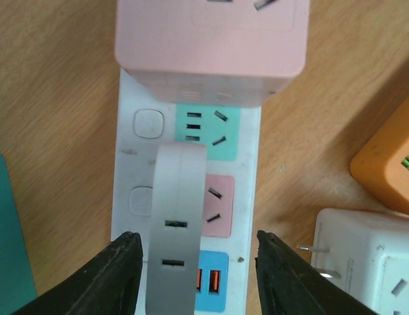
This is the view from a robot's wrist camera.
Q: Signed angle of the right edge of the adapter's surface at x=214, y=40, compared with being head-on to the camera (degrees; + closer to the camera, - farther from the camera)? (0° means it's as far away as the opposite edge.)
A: -2
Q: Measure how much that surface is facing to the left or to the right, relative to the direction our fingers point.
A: 1 deg left
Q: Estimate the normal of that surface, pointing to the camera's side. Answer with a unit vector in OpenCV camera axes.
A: [-0.01, 0.04, -1.00]
